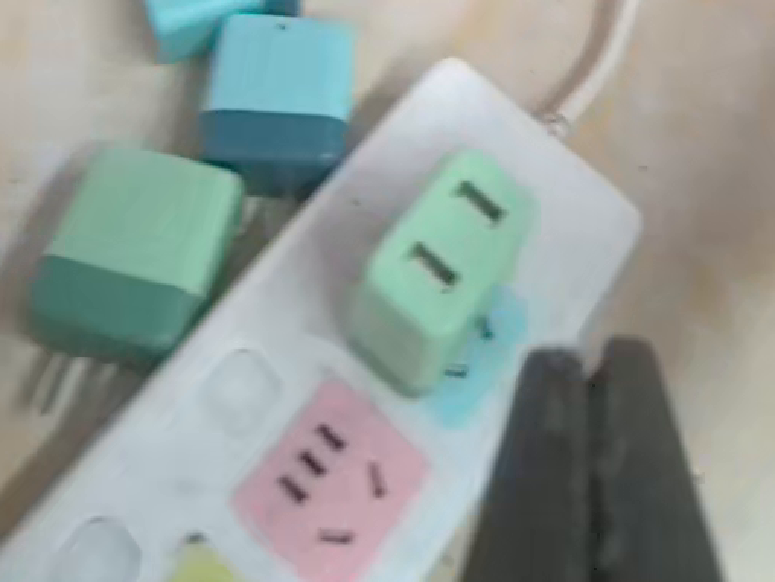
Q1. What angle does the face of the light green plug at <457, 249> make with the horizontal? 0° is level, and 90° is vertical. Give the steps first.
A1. Normal (right, down, forward): x=0.15, y=-0.29, z=-0.95
Up: x=0.08, y=-0.30, z=-0.95
Result: 4°.

